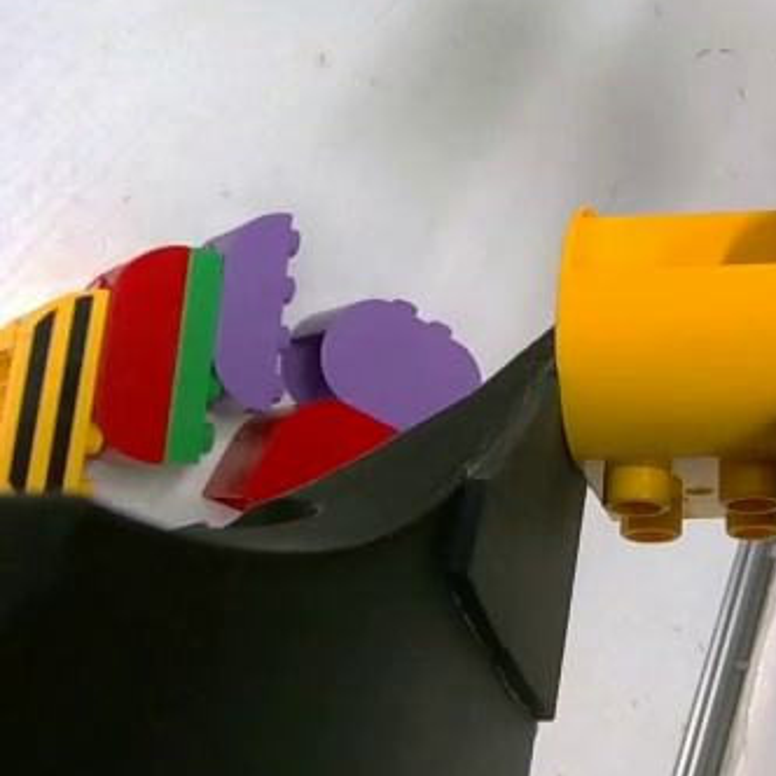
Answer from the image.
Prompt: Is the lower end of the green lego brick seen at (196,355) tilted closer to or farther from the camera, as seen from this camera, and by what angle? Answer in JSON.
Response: {"direction": "closer", "degrees": 5}

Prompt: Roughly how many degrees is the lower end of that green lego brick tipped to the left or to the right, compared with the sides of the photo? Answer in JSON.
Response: {"direction": "left", "degrees": 6}

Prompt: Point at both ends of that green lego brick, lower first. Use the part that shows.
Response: (184,463) and (208,251)

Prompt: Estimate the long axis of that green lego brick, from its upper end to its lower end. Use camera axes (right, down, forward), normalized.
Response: x=-0.04, y=1.00, z=-0.07

